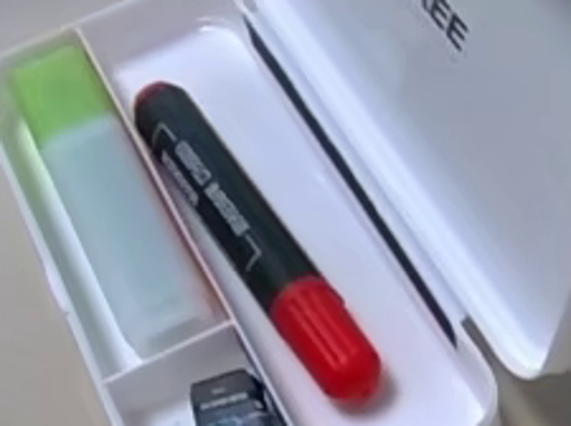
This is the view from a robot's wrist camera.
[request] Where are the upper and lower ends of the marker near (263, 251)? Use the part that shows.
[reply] (145, 90) and (370, 397)
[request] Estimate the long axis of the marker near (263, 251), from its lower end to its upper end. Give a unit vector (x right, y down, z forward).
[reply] (-0.47, -0.58, 0.66)
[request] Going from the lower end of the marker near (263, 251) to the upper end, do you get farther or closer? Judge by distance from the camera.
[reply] Farther.
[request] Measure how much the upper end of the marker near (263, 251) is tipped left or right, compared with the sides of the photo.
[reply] Left by 36°.
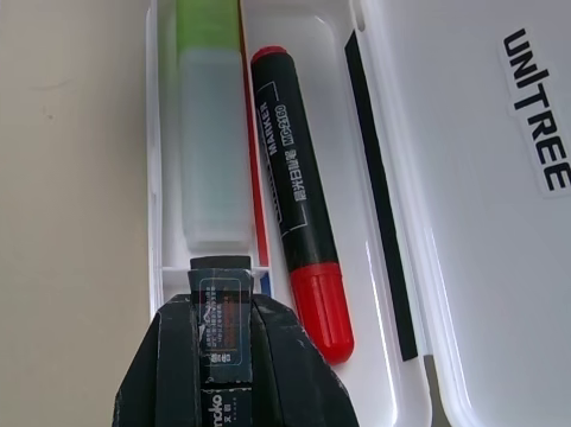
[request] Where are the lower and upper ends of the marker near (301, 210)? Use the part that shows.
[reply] (334, 364) and (265, 47)
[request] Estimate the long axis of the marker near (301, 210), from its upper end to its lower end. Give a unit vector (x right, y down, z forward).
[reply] (0.20, 0.91, -0.37)
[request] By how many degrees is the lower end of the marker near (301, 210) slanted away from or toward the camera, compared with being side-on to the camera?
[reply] Toward the camera by 24°.
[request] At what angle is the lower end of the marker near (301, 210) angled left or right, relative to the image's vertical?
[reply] Right by 12°.
